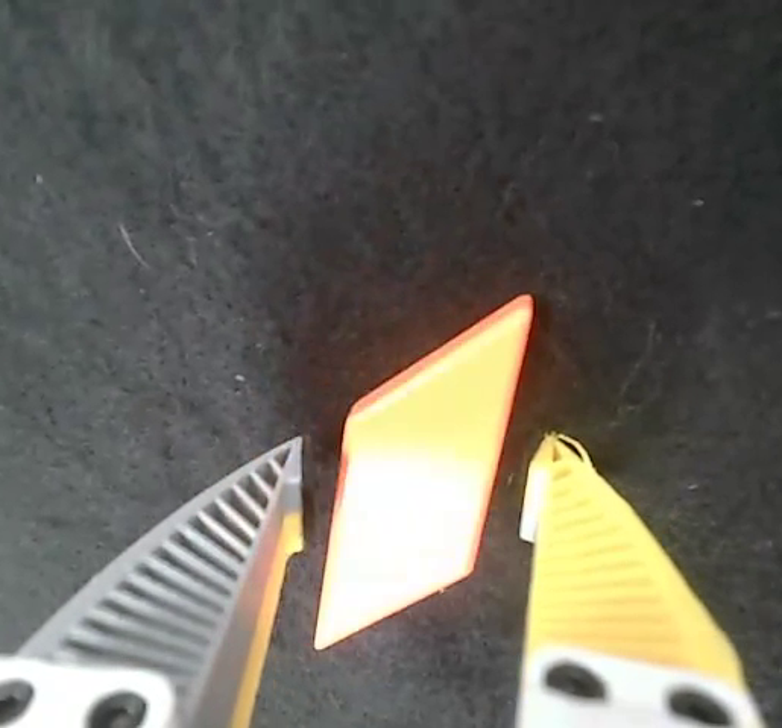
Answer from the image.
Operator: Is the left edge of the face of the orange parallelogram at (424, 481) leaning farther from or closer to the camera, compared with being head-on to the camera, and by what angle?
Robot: 3 deg farther
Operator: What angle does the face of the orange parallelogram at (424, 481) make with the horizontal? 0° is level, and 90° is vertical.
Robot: 2 deg
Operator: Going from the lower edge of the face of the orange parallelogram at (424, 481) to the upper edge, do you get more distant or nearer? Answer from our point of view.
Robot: Nearer
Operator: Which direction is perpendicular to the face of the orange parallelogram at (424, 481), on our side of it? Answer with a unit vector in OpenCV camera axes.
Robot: (-0.08, 0.41, -0.91)
